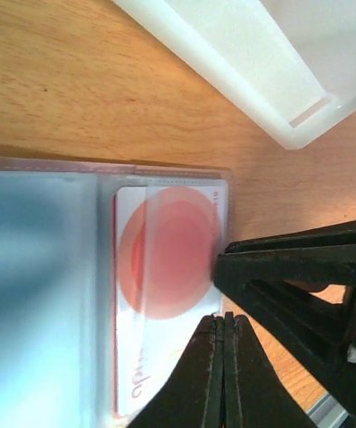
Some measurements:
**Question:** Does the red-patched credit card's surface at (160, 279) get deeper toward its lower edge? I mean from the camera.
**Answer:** yes

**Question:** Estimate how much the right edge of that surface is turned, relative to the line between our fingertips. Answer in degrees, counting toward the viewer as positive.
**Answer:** -48

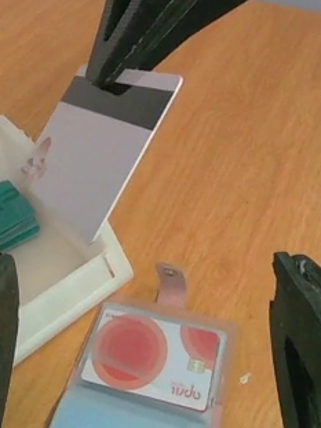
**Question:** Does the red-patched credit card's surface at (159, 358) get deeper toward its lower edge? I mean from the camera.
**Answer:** no

